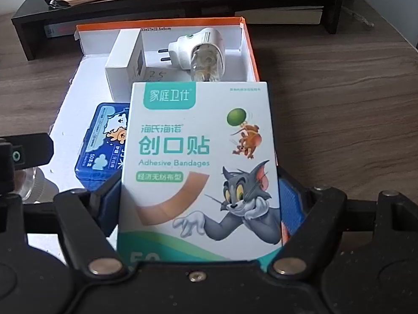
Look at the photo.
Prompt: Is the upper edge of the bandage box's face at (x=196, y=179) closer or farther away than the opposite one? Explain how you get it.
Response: Normal (right, down, forward): (0.03, -0.38, -0.93)
Result: Farther away

